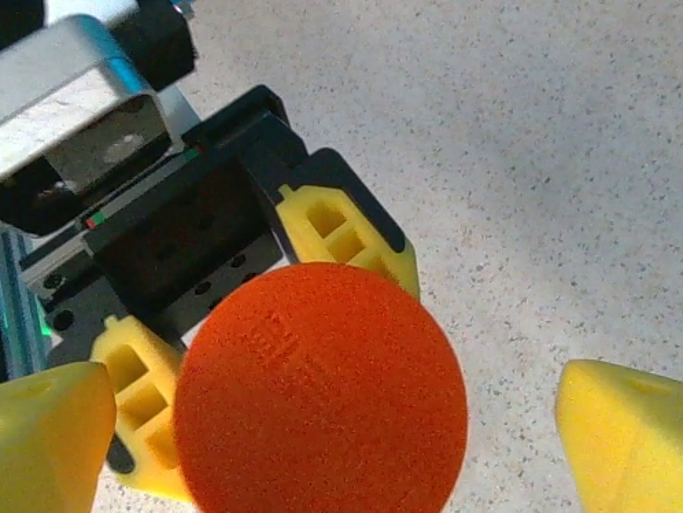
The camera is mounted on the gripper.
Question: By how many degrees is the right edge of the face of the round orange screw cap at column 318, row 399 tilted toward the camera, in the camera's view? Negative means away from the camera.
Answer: -3

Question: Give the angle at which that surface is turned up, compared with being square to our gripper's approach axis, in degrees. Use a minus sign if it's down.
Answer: 42

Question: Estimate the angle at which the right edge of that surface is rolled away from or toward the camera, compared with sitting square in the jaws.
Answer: 4° away.

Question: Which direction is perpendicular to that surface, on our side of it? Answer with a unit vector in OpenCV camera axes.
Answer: (0.09, -0.15, -0.98)

